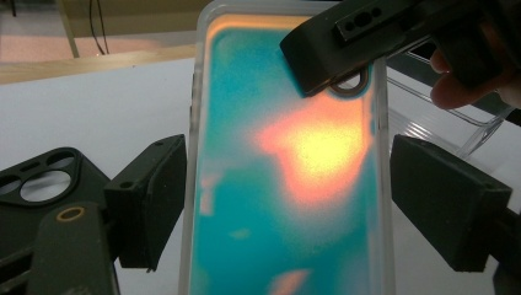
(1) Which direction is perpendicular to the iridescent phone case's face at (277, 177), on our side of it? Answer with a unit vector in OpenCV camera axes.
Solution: (-0.01, -0.16, -0.99)
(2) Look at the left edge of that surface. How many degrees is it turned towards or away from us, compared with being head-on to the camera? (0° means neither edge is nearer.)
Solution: towards us by 3°
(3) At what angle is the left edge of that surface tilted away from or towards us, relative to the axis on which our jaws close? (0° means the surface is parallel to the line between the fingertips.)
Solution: 0°
